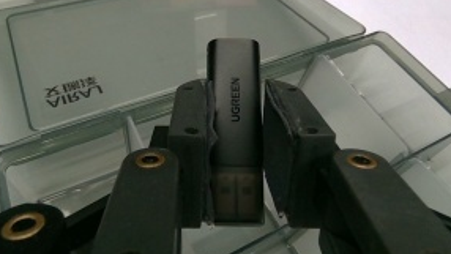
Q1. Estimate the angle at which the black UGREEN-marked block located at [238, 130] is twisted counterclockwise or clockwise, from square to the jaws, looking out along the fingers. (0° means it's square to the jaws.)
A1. clockwise by 2°

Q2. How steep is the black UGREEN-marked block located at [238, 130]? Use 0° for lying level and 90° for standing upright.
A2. 12°

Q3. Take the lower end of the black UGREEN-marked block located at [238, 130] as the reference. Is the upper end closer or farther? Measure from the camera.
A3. farther

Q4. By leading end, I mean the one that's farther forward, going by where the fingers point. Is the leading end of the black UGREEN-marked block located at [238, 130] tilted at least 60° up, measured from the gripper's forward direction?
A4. no

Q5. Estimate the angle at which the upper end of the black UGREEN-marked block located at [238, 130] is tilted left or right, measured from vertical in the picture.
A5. 0°

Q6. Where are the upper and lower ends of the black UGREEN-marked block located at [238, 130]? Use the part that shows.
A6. [238, 39] and [238, 223]

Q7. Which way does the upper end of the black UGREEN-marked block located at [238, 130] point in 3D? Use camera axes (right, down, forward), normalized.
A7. (0.02, -0.93, 0.36)

